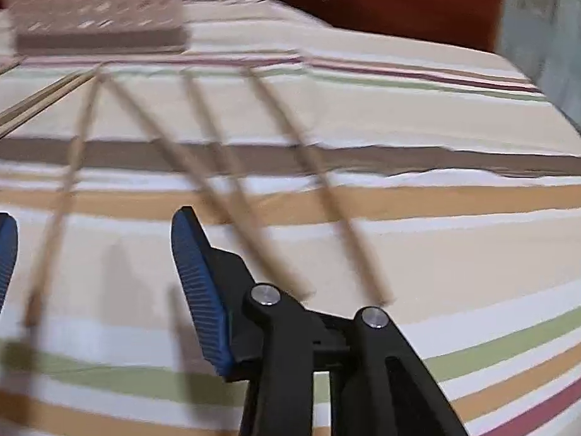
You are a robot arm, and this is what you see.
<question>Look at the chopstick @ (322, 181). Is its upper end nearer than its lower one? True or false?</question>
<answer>false</answer>
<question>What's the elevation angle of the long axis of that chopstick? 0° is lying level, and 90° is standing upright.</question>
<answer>1°</answer>
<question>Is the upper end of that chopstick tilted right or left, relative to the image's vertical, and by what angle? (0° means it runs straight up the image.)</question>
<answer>left by 30°</answer>
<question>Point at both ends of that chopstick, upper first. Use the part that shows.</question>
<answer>(247, 63) and (384, 305)</answer>
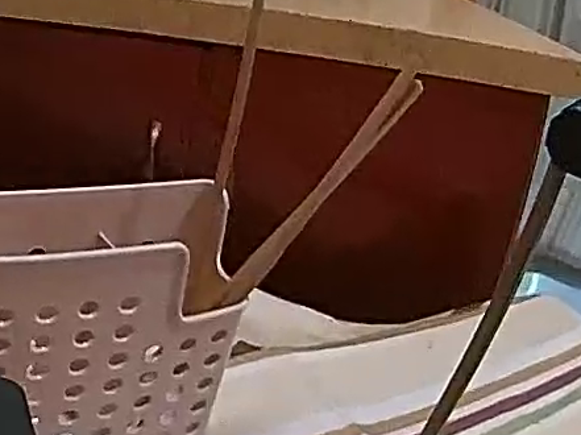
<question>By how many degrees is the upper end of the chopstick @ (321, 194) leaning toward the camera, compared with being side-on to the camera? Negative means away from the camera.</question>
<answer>4</answer>
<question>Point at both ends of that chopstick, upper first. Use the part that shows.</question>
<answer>(417, 73) and (217, 309)</answer>
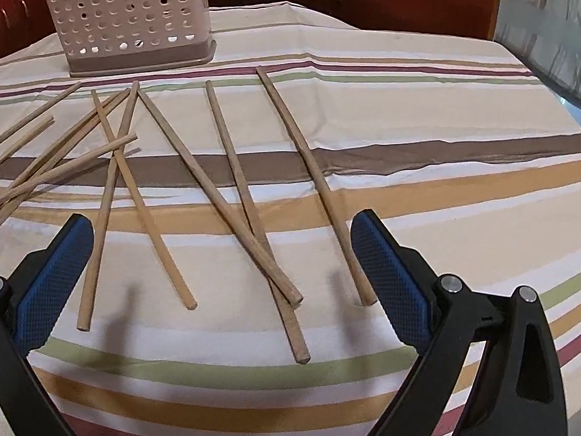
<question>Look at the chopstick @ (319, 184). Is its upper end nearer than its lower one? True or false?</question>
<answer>false</answer>
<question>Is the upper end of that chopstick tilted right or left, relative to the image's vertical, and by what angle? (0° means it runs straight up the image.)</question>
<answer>left by 25°</answer>
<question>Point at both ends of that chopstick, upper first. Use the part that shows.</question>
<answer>(260, 66) and (370, 305)</answer>
